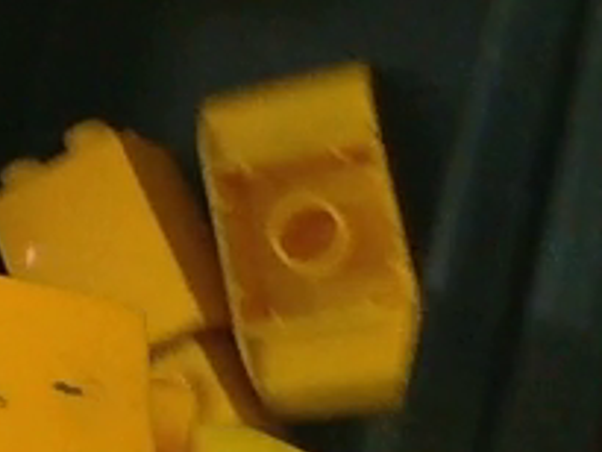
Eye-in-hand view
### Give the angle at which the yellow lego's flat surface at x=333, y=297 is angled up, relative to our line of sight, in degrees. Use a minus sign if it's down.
5

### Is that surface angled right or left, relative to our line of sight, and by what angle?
15 deg left

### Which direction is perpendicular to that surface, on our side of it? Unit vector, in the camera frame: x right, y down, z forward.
(-0.28, -0.13, -0.95)

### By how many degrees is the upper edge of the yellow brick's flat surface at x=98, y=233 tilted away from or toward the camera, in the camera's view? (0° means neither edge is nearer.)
4 deg away from the camera

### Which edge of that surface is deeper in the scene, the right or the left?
The left edge

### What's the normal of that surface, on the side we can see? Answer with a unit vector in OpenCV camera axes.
(-0.25, -0.07, -0.97)

